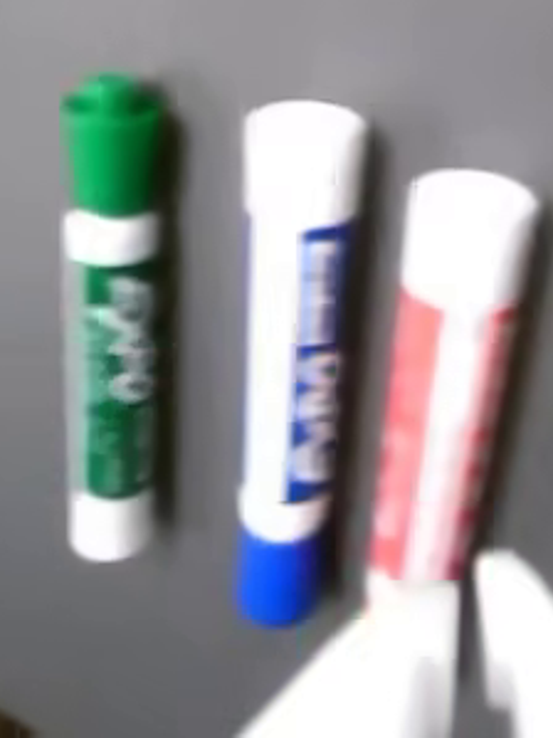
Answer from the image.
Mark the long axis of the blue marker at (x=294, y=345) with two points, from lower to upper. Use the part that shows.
(x=277, y=625) and (x=308, y=101)
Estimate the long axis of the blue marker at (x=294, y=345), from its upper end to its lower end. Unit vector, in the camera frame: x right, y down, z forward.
x=-0.03, y=0.81, z=0.58
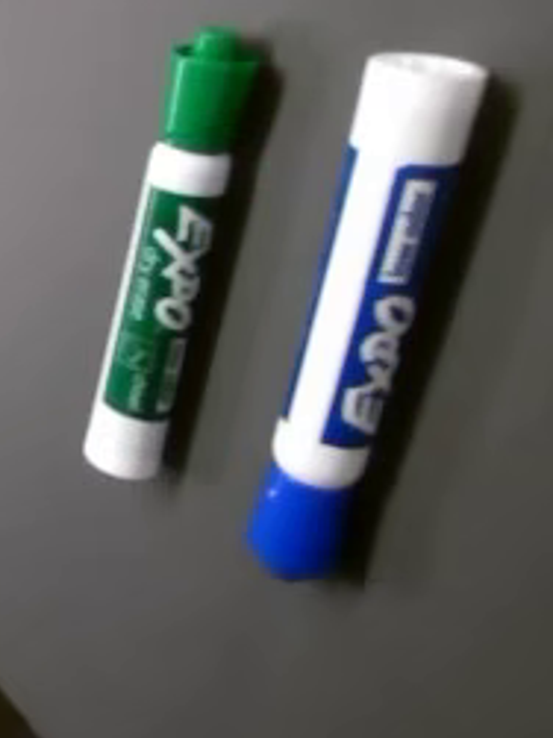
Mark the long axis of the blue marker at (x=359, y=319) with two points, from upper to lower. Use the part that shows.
(x=429, y=55) and (x=286, y=578)
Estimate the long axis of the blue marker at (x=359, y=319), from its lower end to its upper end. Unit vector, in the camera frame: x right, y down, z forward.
x=0.22, y=-0.87, z=-0.44
